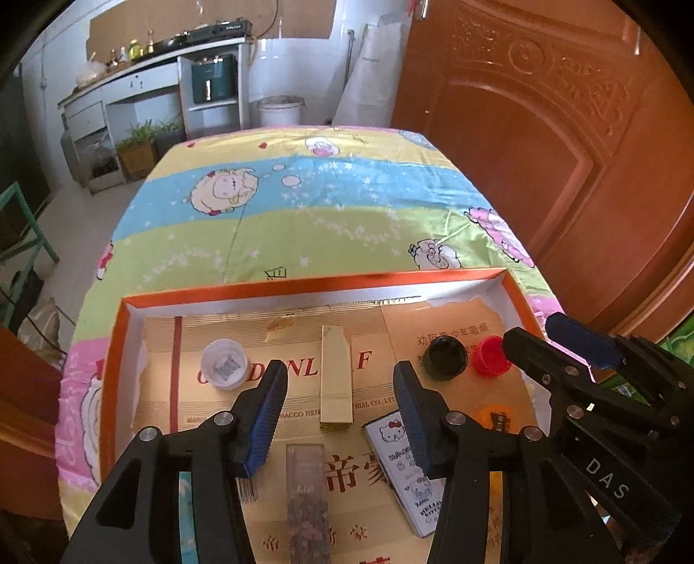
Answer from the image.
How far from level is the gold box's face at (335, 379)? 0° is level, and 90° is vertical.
6 degrees
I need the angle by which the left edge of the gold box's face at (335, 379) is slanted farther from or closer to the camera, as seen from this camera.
closer by 2 degrees
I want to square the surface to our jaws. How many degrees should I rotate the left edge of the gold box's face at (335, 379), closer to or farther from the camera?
turn it farther from the camera by 2 degrees
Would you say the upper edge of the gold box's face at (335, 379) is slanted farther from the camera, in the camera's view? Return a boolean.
true
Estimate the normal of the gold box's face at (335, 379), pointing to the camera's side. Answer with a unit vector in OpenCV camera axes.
[0.06, -0.71, -0.70]
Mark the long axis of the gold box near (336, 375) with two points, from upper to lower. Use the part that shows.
(336, 325) and (336, 425)
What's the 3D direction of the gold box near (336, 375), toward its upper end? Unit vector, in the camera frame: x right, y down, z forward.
[-0.02, -0.70, 0.71]
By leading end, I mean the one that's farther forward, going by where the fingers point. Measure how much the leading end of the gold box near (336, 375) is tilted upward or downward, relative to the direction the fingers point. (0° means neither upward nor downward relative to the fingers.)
up by 32 degrees
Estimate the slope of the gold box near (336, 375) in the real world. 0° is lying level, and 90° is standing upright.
6 degrees
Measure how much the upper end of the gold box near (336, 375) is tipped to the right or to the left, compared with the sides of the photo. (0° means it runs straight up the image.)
0 degrees
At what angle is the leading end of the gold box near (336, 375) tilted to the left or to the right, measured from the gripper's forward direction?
0 degrees
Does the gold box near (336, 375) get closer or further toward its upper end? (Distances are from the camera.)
further
